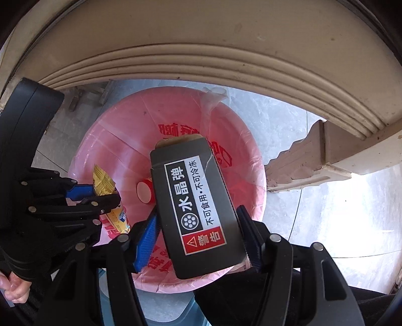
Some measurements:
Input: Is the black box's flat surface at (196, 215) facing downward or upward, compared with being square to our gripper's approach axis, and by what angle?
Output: 41 degrees up
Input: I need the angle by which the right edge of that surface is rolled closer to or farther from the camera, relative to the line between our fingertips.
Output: 0 degrees
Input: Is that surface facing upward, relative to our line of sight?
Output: yes
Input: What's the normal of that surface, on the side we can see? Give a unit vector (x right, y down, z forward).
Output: x=0.01, y=-0.47, z=-0.88
